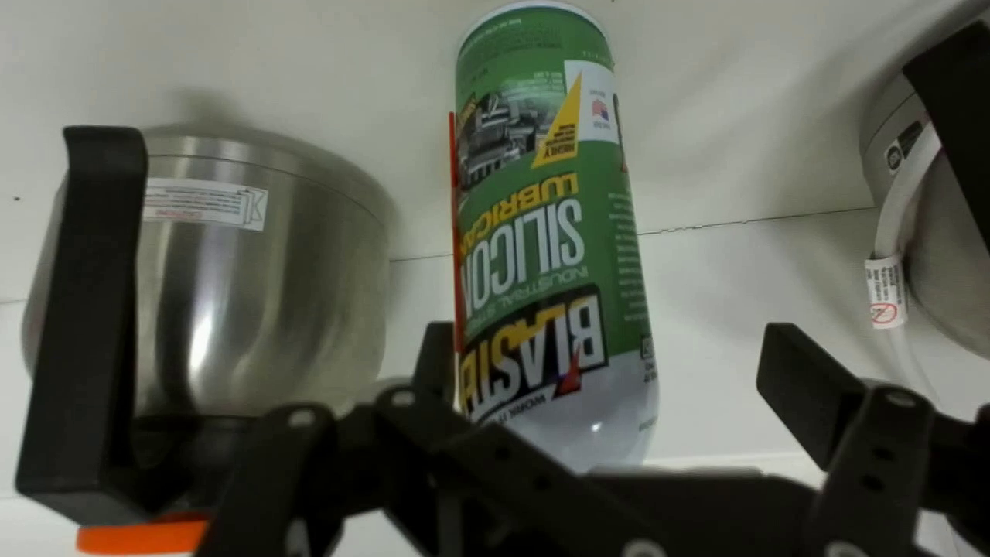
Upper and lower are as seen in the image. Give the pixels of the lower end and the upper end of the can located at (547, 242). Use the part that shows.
(573, 471) and (520, 2)
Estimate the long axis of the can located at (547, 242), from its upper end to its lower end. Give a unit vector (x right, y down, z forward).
x=0.07, y=0.93, z=-0.36
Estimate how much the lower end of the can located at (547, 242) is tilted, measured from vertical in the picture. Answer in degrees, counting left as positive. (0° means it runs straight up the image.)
-6
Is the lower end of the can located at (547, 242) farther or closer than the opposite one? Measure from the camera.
closer
